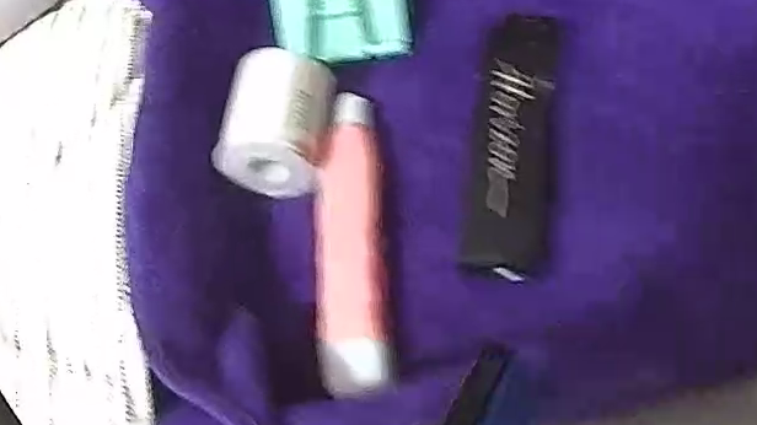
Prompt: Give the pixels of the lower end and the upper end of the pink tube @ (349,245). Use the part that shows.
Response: (356,395) and (352,95)

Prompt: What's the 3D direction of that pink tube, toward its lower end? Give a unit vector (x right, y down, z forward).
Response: (0.01, 0.86, -0.51)

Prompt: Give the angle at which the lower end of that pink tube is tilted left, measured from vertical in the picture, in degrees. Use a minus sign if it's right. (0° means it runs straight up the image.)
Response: -1

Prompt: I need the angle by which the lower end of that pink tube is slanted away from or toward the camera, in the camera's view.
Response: Toward by 29 degrees

